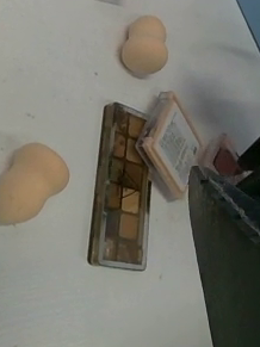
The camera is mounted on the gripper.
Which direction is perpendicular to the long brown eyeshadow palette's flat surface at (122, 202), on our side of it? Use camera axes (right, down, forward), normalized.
x=0.70, y=-0.08, z=-0.71

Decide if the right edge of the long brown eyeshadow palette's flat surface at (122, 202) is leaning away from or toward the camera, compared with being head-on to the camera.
Away

